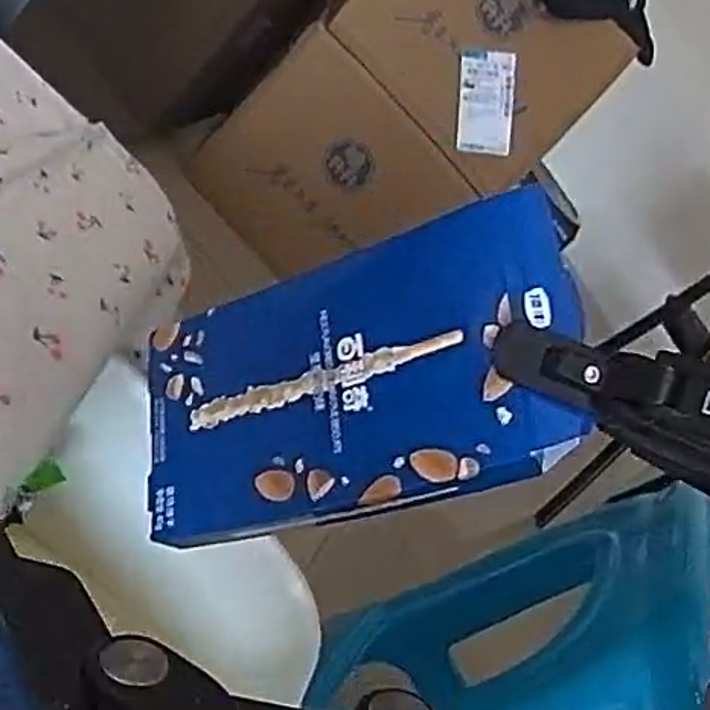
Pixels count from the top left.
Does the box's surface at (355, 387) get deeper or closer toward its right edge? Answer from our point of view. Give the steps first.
Normal (right, down, forward): [-0.43, -0.25, -0.87]
Result: closer
